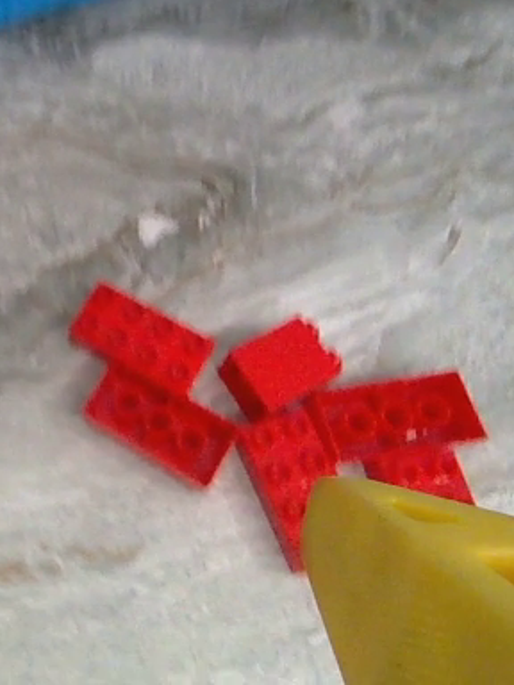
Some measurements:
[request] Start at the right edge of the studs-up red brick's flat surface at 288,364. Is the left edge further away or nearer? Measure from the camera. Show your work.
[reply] Normal (right, down, forward): (0.23, -0.32, -0.92)
Result: Nearer.
